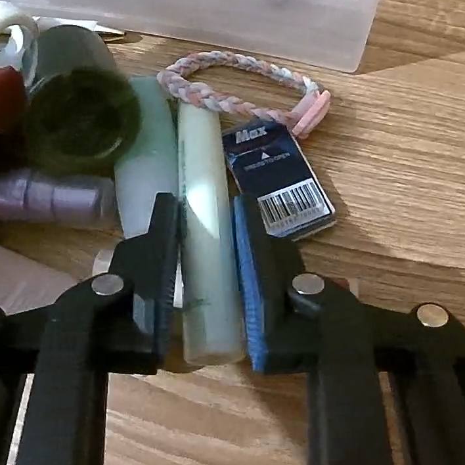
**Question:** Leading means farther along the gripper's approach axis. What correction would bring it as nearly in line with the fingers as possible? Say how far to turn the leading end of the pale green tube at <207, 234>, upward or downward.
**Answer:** Turn it down by 26°.

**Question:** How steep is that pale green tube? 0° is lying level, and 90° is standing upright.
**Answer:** 10°.

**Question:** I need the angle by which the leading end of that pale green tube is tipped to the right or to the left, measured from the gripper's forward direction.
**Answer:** Left by 3°.

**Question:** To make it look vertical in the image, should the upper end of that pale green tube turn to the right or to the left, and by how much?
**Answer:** Turn it right by 4°.

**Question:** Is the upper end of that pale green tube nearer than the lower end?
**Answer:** No.

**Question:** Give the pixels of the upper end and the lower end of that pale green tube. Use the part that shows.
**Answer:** <198, 102> and <216, 364>

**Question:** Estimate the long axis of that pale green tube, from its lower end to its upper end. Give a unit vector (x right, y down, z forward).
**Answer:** (-0.10, -0.85, 0.51)

